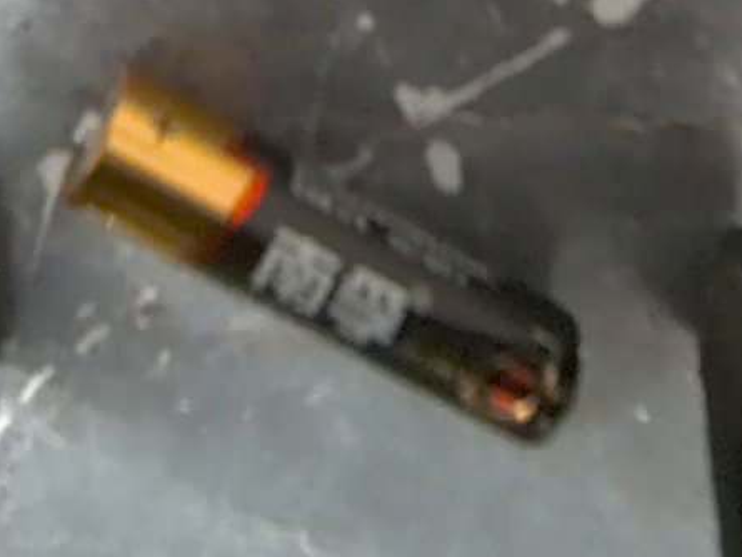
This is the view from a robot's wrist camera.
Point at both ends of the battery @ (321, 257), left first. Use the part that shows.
(90, 122) and (571, 403)
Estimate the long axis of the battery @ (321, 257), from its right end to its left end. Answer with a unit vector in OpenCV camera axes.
(-0.83, -0.40, -0.38)
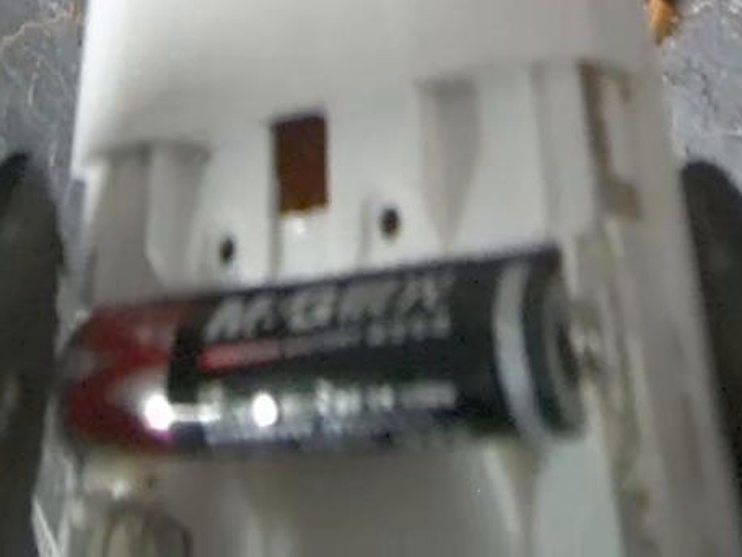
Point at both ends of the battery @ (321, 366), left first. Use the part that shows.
(61, 392) and (571, 340)
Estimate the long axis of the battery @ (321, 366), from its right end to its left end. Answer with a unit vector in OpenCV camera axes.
(-0.86, 0.10, 0.50)
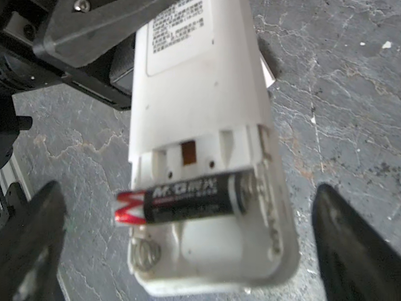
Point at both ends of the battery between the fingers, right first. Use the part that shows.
(257, 188) and (114, 213)
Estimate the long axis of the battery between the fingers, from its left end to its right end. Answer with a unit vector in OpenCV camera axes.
(0.92, -0.18, -0.35)
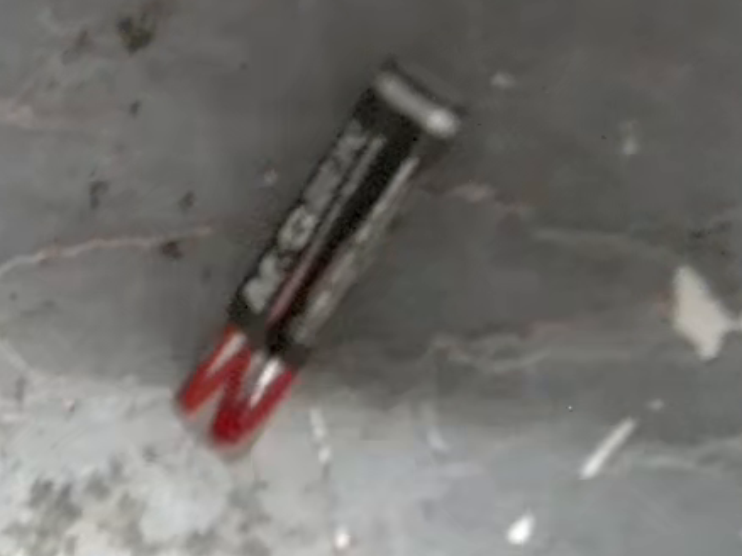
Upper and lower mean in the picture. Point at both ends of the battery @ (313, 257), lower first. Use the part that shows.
(203, 436) and (420, 81)
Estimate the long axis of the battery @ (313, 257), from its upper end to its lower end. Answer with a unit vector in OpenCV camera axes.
(-0.55, 0.82, 0.15)
